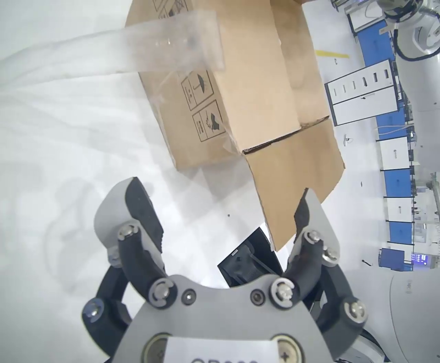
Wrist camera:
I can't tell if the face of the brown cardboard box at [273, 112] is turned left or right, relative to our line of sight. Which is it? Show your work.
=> Normal (right, down, forward): (0.61, -0.01, -0.80)
Result: Right
